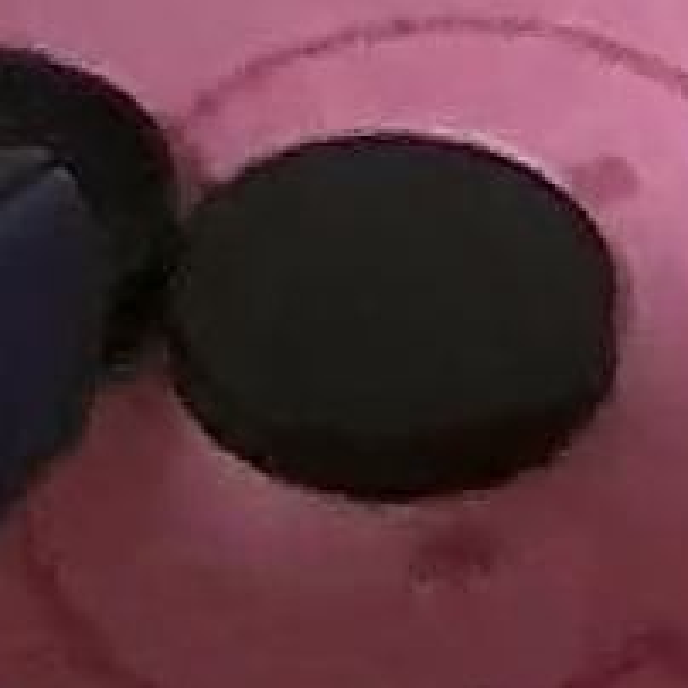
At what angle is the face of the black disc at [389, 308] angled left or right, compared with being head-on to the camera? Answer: 1° right
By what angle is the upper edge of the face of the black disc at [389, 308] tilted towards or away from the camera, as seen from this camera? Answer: 46° away from the camera
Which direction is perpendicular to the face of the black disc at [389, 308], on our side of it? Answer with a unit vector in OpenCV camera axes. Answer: x=0.00, y=-0.71, z=-0.70
